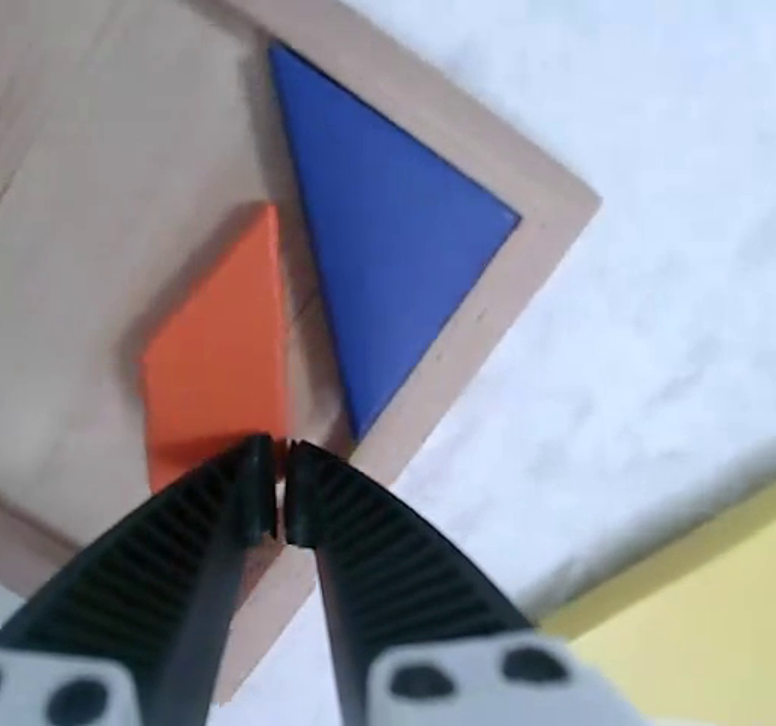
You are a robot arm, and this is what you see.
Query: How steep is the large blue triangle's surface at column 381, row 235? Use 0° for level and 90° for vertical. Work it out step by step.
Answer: Normal (right, down, forward): [0.13, 0.24, -0.96]
Up: [0.10, 0.26, -0.96]
Result: 2°.
